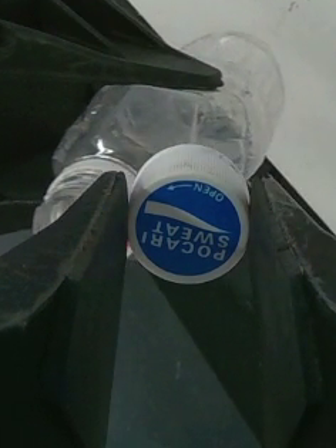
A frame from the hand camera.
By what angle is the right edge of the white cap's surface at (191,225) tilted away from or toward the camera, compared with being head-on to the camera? 0 degrees
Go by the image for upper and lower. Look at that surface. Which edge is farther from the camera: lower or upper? lower
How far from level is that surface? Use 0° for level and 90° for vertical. 48 degrees
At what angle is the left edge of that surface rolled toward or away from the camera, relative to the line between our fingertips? toward by 1 degree
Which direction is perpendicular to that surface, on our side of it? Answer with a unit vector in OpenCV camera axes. [-0.03, 0.44, -0.90]
